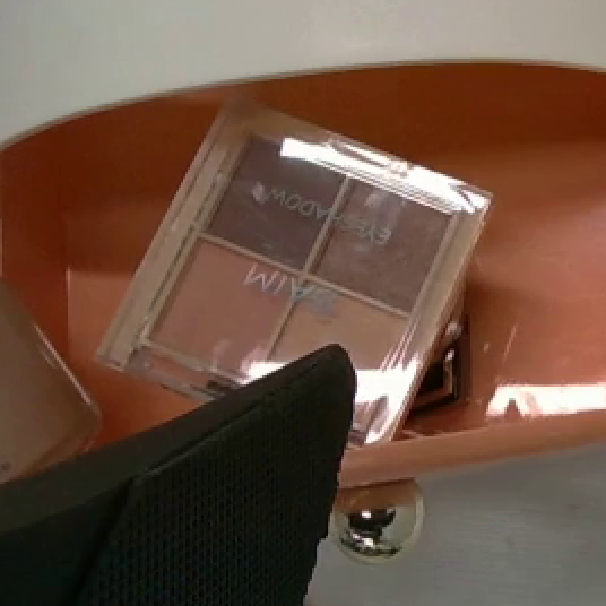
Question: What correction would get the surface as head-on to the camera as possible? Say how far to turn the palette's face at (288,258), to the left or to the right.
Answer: Turn it right by 22°

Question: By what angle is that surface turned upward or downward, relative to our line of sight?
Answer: Up by 13°

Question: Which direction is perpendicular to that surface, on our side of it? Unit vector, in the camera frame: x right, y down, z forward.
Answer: (-0.36, -0.16, -0.92)

